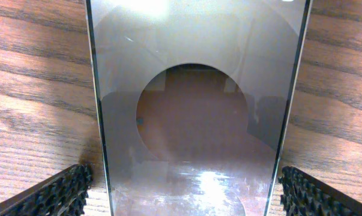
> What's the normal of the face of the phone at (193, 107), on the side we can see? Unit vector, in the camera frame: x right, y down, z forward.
(-0.02, 0.29, -0.96)
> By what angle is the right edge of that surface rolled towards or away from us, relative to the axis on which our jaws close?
Away by 1°.
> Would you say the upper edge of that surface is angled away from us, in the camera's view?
No.
